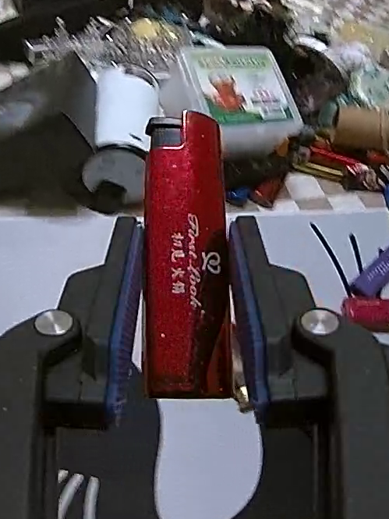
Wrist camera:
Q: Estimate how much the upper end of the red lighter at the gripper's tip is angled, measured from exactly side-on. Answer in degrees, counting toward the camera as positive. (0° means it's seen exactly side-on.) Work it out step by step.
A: Ends: upper <185, 111>; lower <190, 398>
Axis, lower to upper (right, down, forward): (-0.02, -0.97, 0.26)
Result: -17
